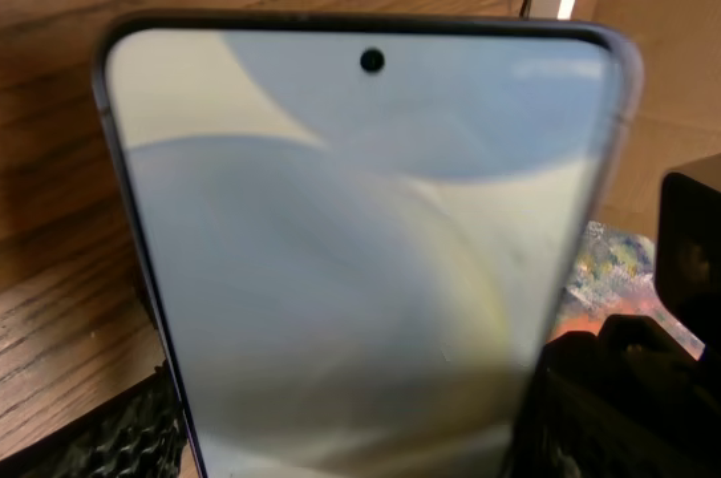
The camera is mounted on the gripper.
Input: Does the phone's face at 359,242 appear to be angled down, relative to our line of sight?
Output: yes
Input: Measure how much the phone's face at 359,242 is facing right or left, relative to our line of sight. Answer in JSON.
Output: {"direction": "right", "degrees": 2}
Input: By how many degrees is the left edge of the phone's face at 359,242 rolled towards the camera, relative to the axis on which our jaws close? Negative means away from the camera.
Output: 3
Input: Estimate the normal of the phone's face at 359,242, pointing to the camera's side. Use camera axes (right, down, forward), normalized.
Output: (0.03, 0.44, -0.90)
